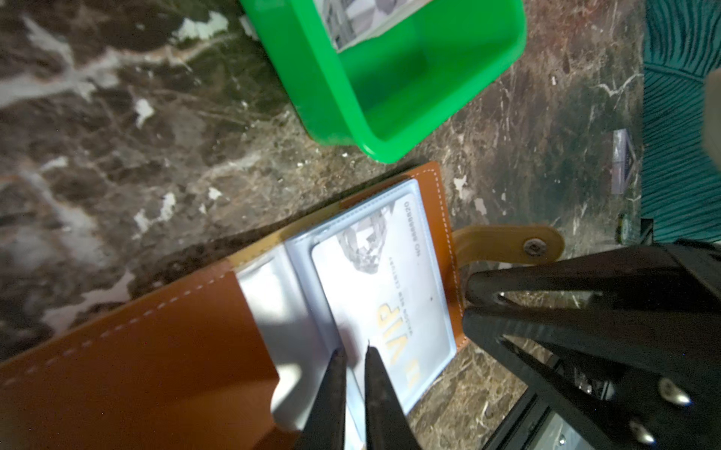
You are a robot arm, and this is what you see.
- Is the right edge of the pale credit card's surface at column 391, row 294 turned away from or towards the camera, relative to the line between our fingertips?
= Away
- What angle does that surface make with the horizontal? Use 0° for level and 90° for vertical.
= 1°
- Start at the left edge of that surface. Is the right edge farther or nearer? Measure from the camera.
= Farther
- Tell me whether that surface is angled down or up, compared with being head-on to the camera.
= Down
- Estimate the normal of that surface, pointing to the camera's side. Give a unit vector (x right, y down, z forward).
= (0.57, 0.08, -0.82)
